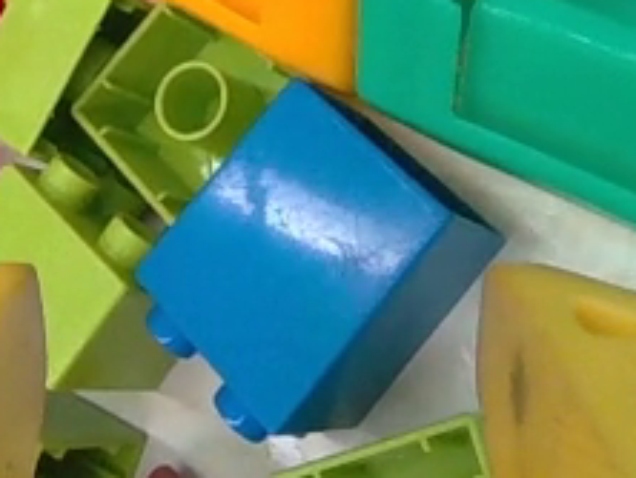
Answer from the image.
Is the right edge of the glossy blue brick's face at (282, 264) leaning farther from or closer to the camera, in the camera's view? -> closer
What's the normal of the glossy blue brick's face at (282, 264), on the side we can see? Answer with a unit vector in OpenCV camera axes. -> (-0.35, -0.07, -0.94)
